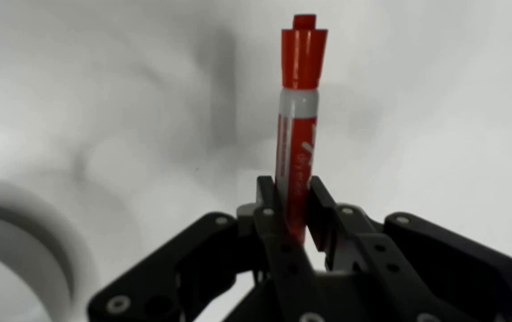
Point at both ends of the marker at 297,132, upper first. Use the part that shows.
305,14 and 289,241
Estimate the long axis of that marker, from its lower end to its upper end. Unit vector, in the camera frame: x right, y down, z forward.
(0.02, -0.93, -0.37)
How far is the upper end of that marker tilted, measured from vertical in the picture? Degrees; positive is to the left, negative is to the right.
-4
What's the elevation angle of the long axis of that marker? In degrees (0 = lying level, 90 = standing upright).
2 degrees.
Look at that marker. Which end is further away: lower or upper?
Lower.
